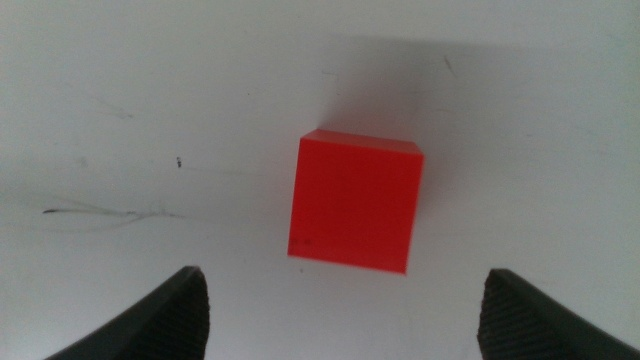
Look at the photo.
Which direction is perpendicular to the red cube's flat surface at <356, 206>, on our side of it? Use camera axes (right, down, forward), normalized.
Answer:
(-0.10, 0.15, -0.98)
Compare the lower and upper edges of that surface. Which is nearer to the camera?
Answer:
The upper edge.
